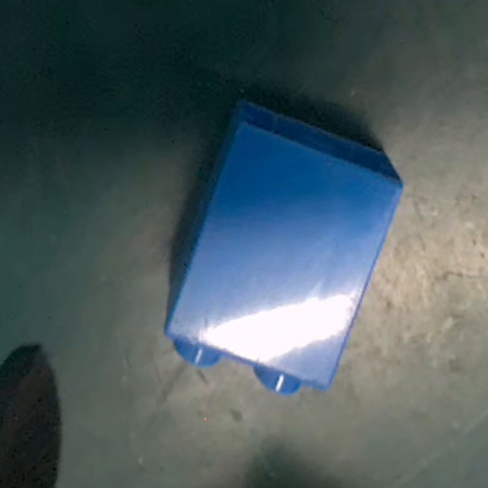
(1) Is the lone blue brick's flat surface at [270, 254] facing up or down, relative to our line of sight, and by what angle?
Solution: 25 degrees down
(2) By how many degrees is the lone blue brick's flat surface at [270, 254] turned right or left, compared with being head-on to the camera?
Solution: 3 degrees right
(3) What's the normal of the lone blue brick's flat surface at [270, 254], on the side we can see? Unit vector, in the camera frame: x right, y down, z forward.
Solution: x=0.02, y=0.41, z=-0.91
